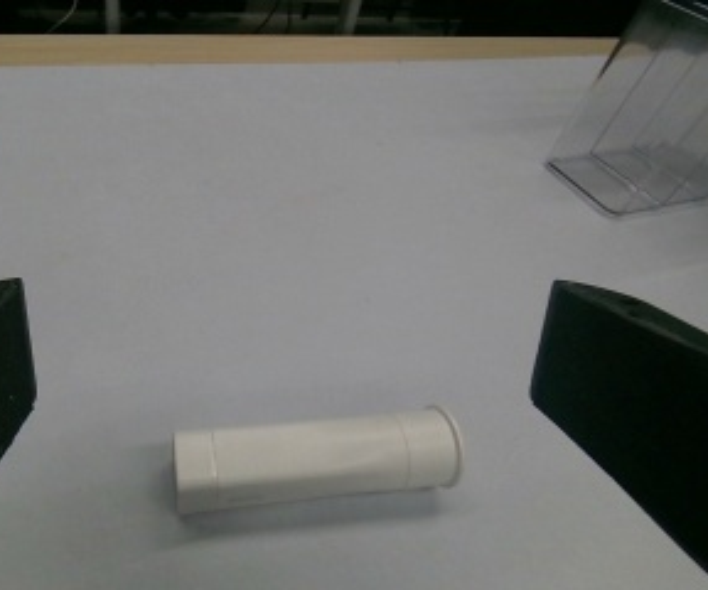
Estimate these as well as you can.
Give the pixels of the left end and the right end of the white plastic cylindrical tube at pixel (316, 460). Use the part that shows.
(176, 474) and (461, 445)
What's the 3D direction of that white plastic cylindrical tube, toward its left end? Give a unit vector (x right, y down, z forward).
[-0.93, 0.04, -0.37]
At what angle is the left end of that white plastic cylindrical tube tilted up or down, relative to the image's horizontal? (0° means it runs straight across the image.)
6° down
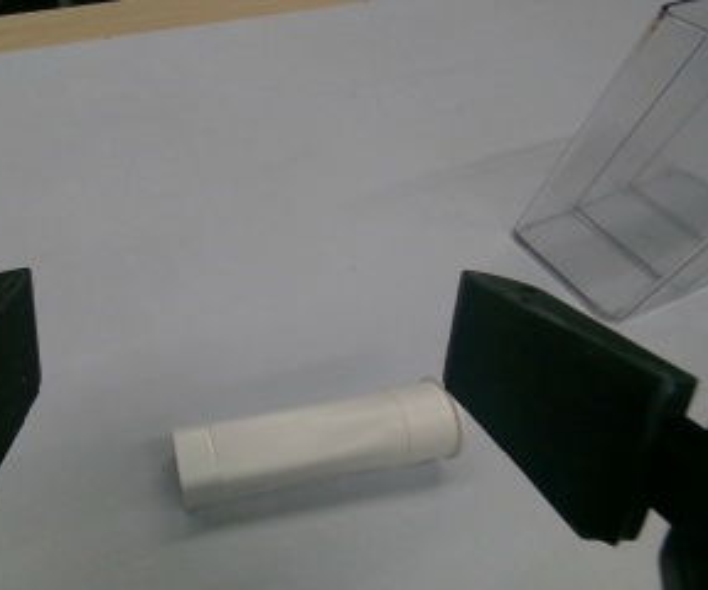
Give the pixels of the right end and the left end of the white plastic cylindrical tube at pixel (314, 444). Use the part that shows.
(459, 416) and (177, 470)
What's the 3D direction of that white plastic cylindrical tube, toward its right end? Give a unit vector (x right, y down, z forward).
[0.91, -0.14, 0.39]
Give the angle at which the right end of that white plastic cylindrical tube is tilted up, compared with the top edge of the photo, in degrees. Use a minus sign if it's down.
11
